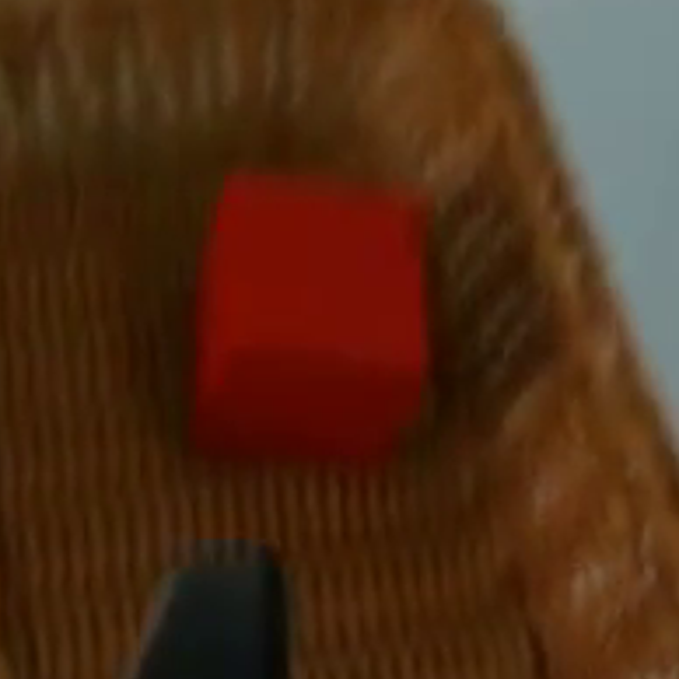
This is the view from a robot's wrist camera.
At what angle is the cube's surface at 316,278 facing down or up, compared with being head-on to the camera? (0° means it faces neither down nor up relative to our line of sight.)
34° up

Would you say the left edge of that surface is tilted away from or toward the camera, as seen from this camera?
toward the camera

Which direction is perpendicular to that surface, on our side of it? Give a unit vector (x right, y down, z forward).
(0.20, -0.53, -0.83)

